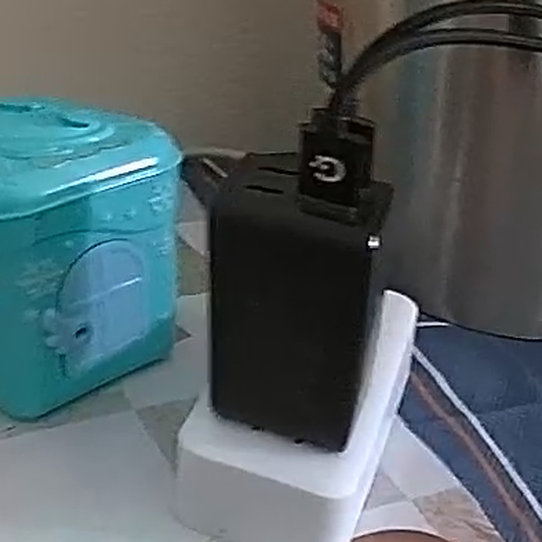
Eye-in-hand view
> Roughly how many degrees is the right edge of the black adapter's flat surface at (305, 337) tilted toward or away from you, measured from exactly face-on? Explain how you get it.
Normal (right, down, forward): (-0.22, 0.47, -0.86)
Result: Toward me by 14 deg
